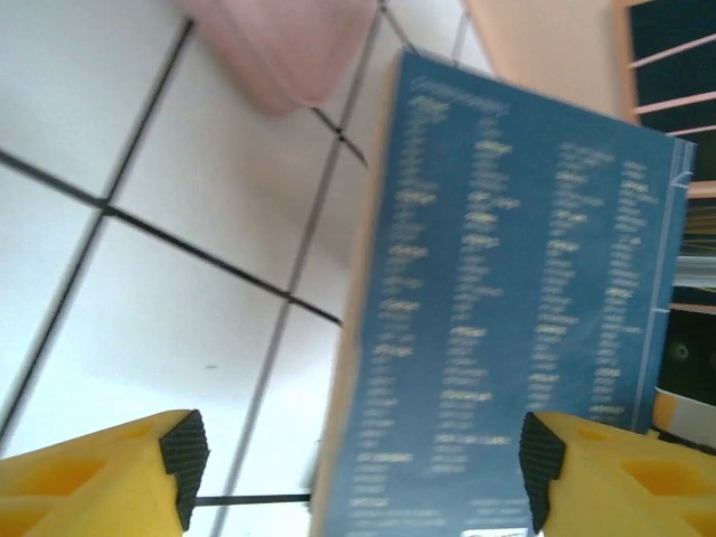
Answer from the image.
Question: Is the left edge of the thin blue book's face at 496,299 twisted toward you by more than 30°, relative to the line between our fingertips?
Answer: No

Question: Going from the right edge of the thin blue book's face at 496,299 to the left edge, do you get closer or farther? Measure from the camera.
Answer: Closer

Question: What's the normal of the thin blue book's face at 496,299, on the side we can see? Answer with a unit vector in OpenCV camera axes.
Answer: [0.29, 0.02, -0.96]

